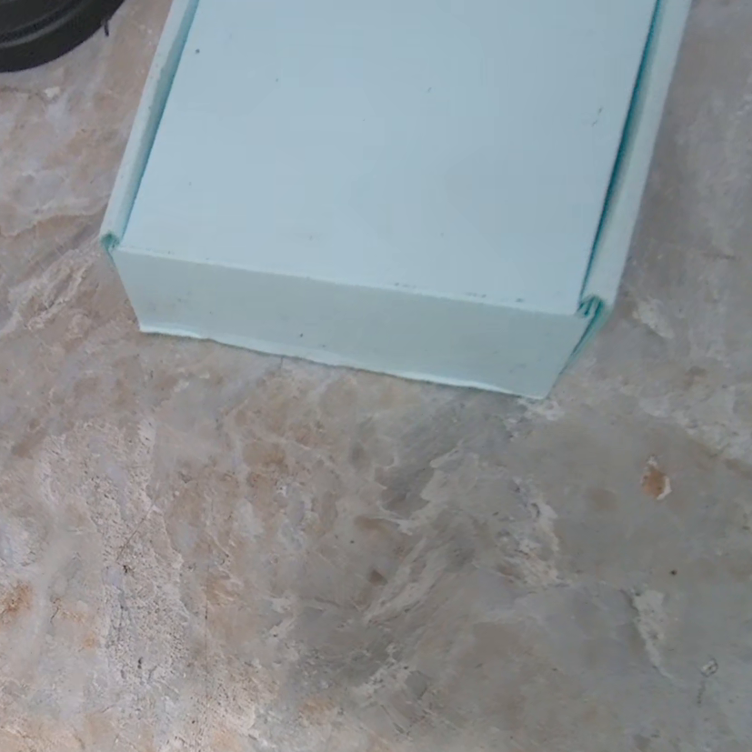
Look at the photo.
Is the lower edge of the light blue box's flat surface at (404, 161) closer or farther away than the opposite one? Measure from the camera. closer
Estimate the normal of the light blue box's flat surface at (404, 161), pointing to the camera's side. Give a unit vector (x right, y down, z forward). [0.01, -0.44, -0.90]
